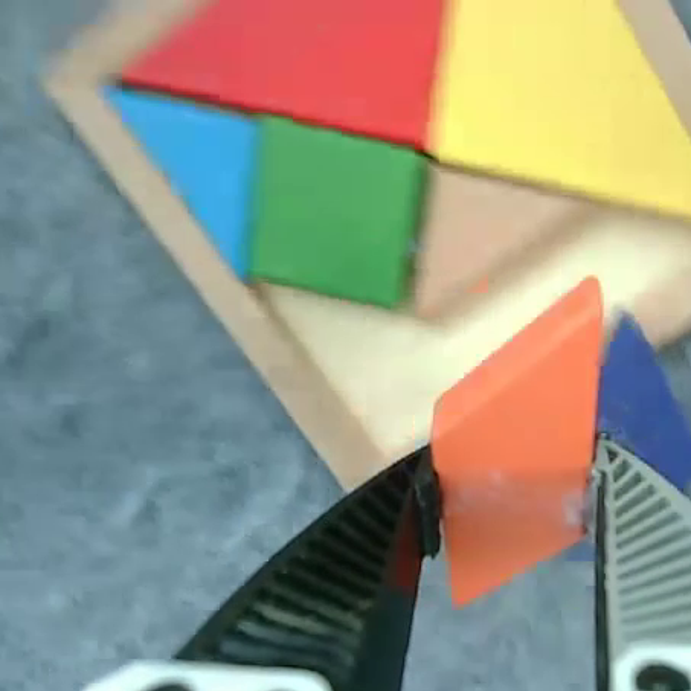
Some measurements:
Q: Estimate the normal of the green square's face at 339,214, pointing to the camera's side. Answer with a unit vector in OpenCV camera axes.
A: [-0.26, 0.22, -0.94]
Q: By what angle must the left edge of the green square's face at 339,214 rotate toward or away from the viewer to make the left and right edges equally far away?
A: Turn it 15° toward the viewer.
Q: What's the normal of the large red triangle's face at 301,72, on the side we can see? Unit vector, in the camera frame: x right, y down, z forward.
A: [-0.25, 0.22, -0.94]
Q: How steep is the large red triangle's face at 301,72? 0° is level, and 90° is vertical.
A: 1°.
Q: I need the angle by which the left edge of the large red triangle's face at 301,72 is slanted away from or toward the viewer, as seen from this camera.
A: 18° away.
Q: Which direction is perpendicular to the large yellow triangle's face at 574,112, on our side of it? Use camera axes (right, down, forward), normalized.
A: [-0.24, 0.21, -0.95]
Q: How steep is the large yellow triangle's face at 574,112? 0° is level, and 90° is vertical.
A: 1°.
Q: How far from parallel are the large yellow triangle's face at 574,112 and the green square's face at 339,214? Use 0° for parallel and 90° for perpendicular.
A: 1°.
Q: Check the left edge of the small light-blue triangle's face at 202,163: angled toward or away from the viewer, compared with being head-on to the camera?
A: Away.
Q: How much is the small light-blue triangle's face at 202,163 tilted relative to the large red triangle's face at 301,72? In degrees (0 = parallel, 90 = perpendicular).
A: 1°.
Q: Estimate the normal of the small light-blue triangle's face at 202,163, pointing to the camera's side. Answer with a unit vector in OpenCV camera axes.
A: [-0.26, 0.23, -0.94]
